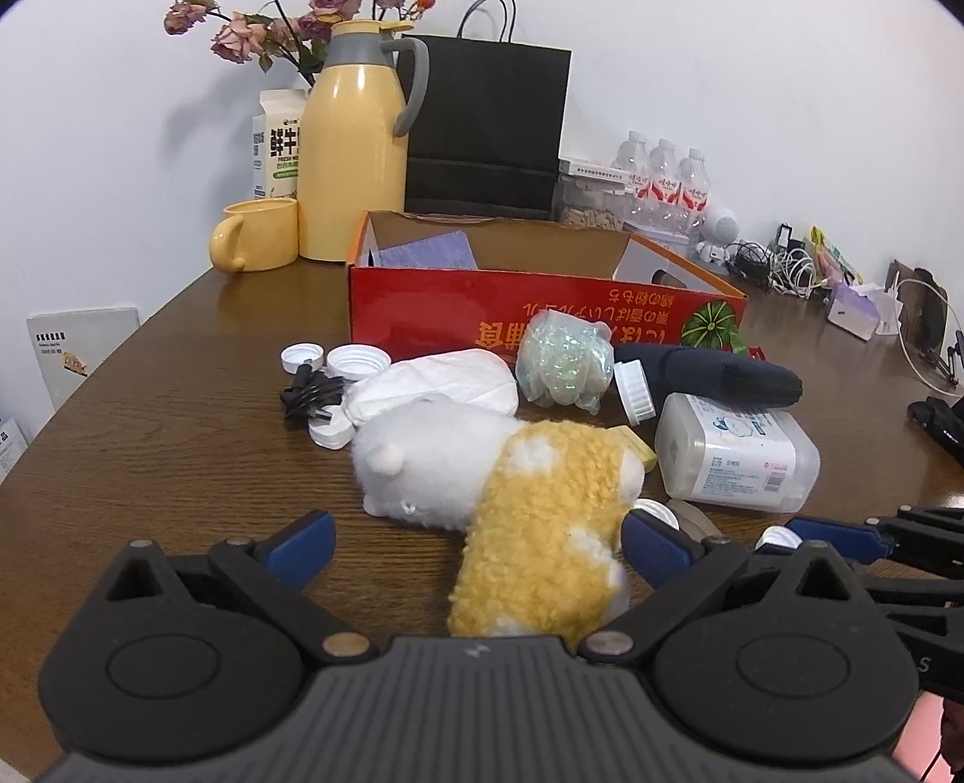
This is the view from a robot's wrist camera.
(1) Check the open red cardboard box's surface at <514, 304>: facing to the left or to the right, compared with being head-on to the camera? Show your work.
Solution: Normal (right, down, forward): (0.18, 0.57, -0.80)
Result: Right.
